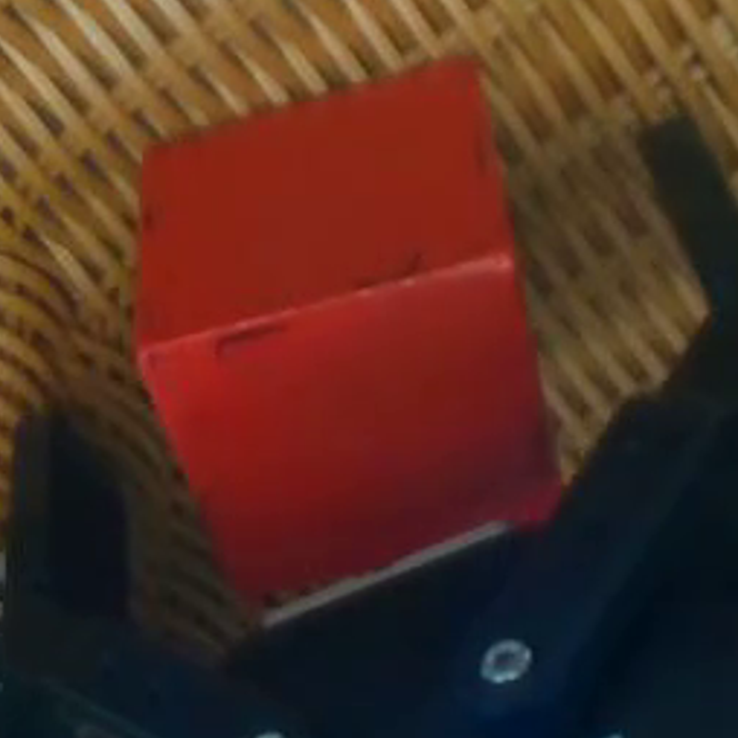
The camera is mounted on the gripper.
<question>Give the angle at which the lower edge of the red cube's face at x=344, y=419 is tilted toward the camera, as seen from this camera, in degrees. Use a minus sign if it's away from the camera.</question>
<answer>-43</answer>
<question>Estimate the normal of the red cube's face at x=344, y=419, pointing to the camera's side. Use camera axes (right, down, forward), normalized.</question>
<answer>(0.05, 0.66, -0.75)</answer>
